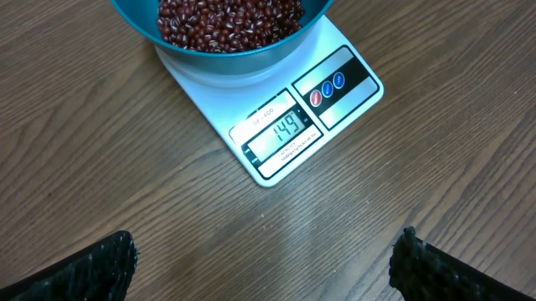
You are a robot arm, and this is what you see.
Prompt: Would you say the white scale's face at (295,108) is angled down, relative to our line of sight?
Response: no

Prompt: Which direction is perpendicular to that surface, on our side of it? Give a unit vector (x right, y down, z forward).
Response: x=0.07, y=-0.11, z=-0.99

